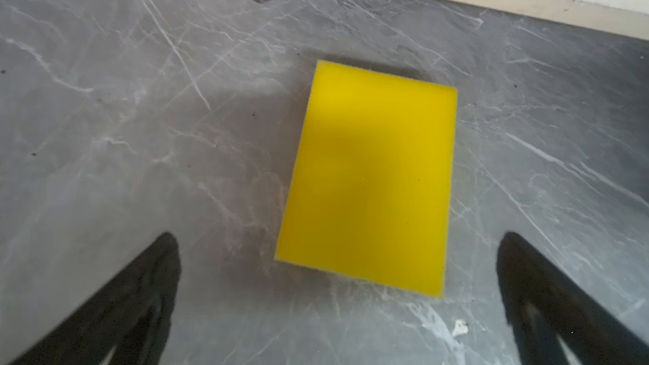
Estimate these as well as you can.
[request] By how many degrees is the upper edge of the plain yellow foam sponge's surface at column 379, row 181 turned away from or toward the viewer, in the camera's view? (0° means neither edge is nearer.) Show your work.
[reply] Normal (right, down, forward): x=-0.02, y=-0.05, z=-1.00
Result: 3° away
